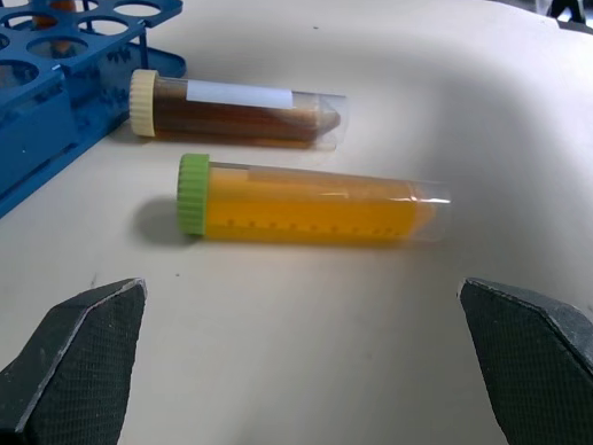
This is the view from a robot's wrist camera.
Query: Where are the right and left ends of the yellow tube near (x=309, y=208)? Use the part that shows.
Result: (x=448, y=214) and (x=177, y=204)
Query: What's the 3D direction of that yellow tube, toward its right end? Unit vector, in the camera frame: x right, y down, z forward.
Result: x=0.98, y=0.04, z=0.17
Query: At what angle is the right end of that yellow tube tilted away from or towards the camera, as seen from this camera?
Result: away from the camera by 12°
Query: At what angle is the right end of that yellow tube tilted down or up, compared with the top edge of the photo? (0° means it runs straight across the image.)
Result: down by 2°
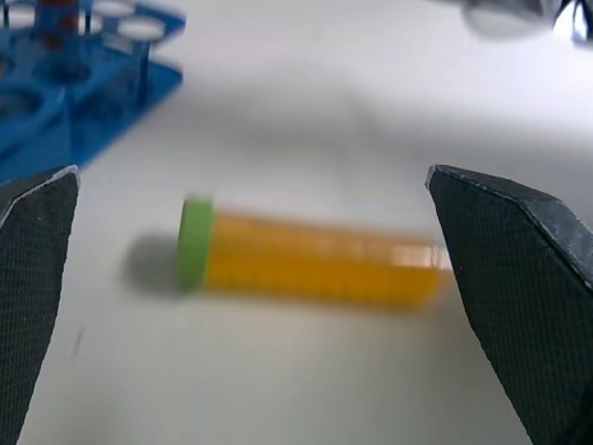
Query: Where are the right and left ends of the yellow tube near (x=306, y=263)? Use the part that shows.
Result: (x=449, y=277) and (x=177, y=249)
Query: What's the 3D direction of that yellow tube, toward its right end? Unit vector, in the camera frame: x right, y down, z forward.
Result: x=0.97, y=0.09, z=0.22
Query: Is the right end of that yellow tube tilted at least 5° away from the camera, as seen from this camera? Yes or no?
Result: yes
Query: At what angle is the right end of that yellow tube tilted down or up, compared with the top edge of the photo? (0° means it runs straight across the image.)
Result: down by 6°
